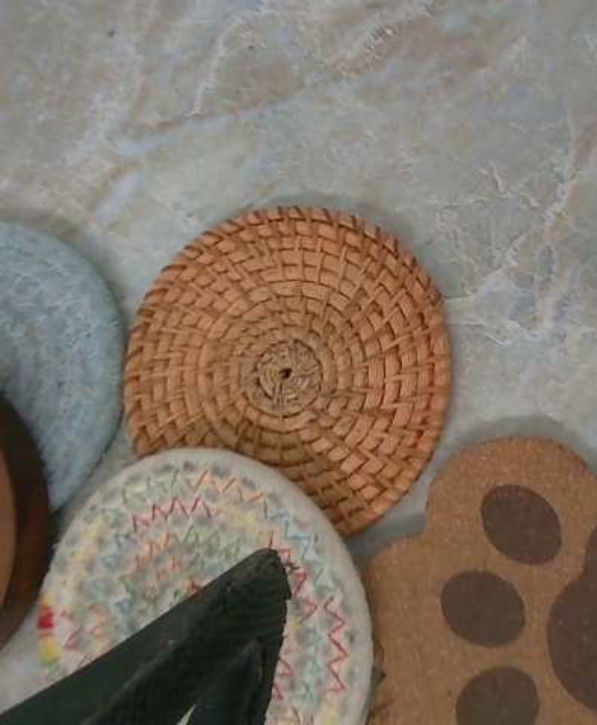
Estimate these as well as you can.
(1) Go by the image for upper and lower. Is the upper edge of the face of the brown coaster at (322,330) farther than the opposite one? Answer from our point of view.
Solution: yes
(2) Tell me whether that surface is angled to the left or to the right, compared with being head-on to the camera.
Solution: left
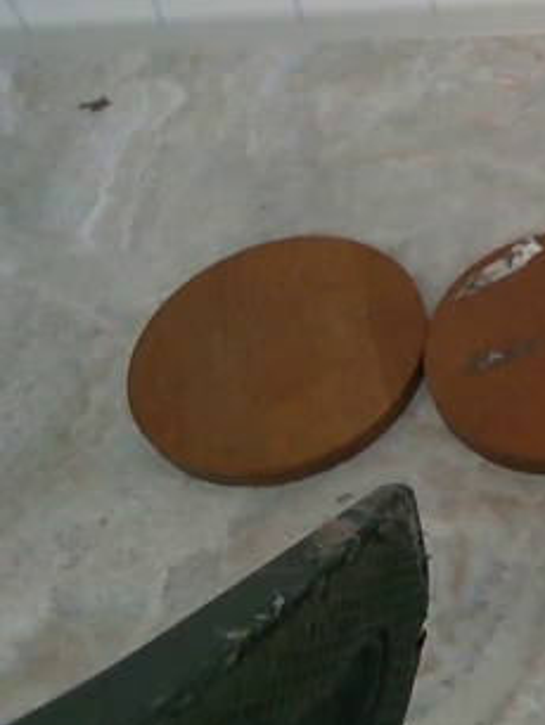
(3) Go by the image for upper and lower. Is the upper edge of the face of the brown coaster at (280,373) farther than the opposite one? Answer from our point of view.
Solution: yes
